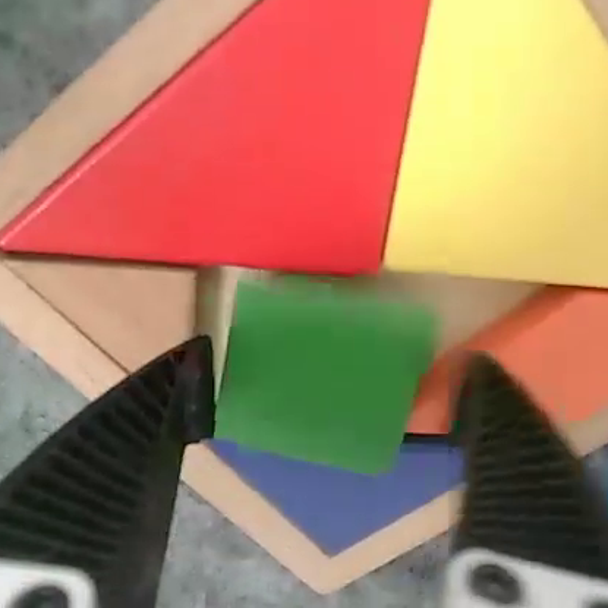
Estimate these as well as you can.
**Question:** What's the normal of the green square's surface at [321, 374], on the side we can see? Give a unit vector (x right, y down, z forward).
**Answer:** (0.01, 0.46, -0.89)

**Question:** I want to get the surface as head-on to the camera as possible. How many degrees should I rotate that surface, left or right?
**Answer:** Turn it left by 2°

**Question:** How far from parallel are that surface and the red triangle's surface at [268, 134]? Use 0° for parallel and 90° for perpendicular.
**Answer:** 4°

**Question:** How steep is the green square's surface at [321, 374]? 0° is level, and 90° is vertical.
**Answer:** 4°

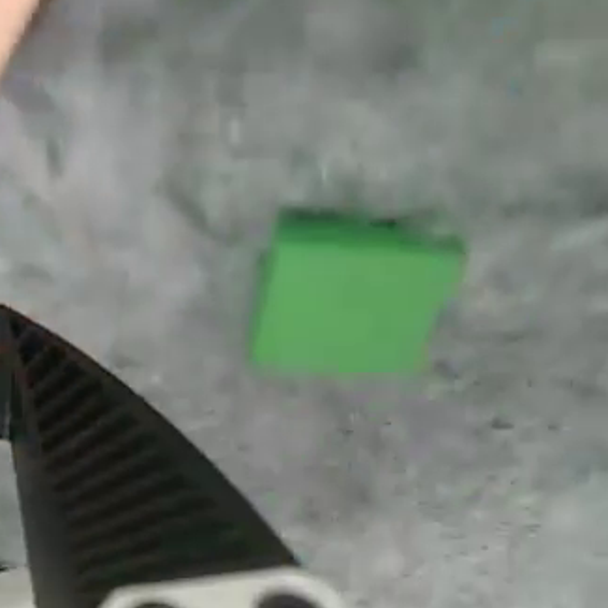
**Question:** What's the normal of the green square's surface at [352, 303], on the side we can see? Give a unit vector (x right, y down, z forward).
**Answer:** (0.17, 0.73, -0.67)

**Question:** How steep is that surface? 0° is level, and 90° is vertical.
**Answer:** 1°

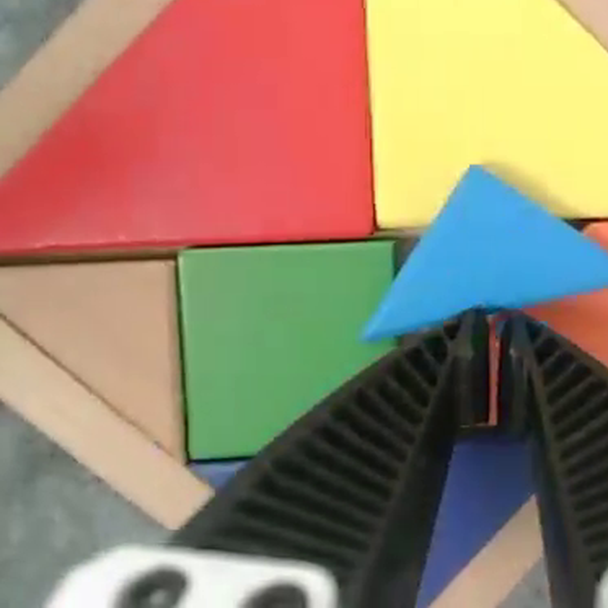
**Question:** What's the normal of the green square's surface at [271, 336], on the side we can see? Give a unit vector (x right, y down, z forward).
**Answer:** (-0.17, 0.20, -0.96)

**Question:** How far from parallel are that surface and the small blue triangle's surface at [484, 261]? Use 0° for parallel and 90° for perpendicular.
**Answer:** 1°

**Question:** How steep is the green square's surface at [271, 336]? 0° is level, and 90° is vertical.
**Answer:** 0°

